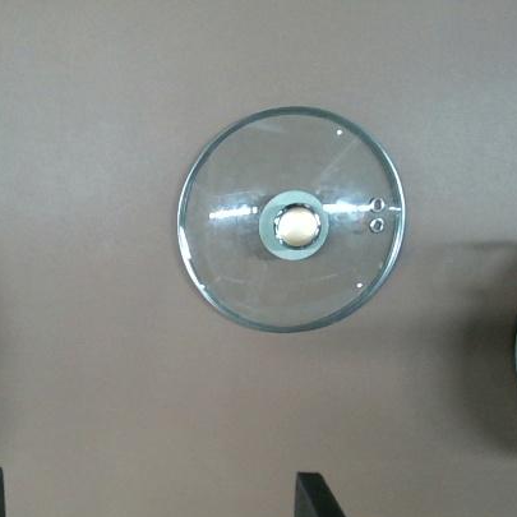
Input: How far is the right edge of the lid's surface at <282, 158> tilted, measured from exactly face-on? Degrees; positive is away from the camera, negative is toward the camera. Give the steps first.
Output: Normal (right, down, forward): [0.07, 0.11, -0.99]
Result: 7
